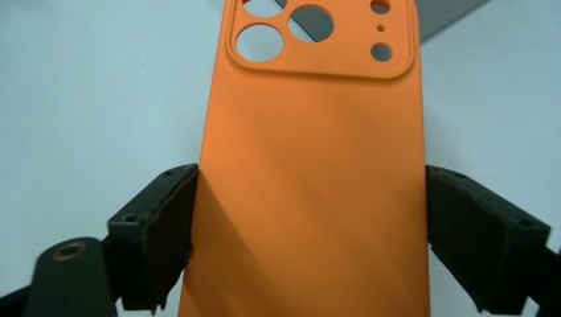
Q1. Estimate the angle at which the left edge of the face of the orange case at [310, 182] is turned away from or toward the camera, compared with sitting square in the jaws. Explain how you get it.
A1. Normal (right, down, forward): x=-0.02, y=-0.19, z=-0.98
Line between the fingertips: x=1.00, y=0.01, z=0.01
Result: 1 degree away

